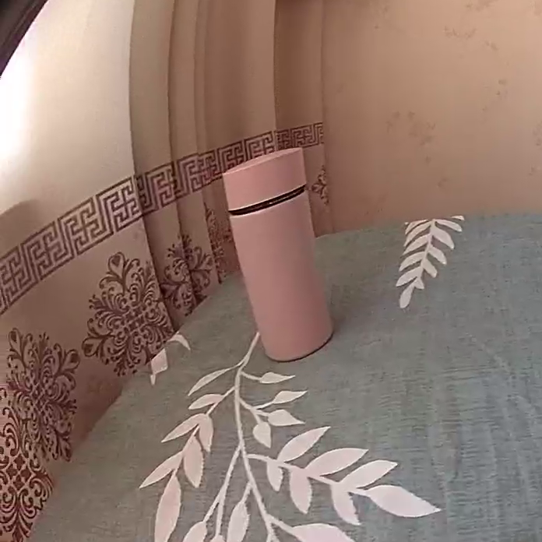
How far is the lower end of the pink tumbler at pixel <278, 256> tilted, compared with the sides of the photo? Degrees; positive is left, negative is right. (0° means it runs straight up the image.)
-10

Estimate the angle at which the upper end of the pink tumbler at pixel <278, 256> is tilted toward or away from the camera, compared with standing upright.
0°

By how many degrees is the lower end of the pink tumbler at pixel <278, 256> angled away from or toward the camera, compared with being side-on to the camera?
17° away

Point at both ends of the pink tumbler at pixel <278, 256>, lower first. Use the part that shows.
<302, 357> and <265, 155>

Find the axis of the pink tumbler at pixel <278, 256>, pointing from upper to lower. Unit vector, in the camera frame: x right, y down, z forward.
(0.26, 0.92, 0.30)

